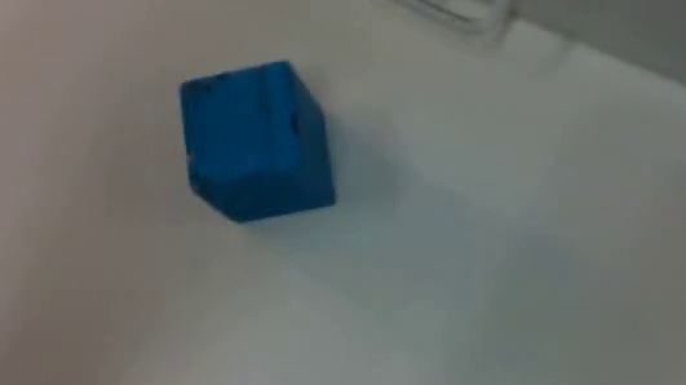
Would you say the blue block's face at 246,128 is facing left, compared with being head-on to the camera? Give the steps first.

Normal (right, down, forward): x=-0.25, y=-0.37, z=-0.90
Result: Yes

